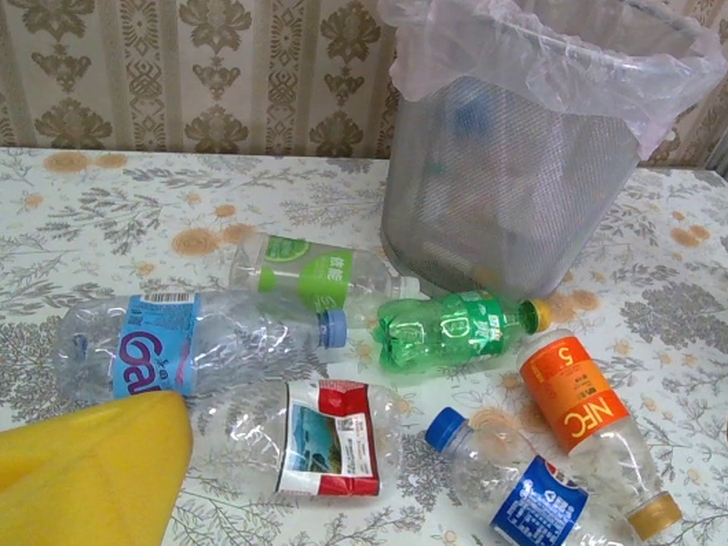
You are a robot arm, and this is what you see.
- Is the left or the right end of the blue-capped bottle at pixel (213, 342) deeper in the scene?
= the right end
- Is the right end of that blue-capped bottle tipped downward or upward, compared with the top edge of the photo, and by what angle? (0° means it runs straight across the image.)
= upward by 1 deg
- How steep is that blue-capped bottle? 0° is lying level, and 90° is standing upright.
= 12 deg
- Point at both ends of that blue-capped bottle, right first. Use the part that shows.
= (346, 341) and (55, 344)
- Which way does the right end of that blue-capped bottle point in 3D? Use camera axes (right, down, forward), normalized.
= x=0.90, y=0.06, z=0.43
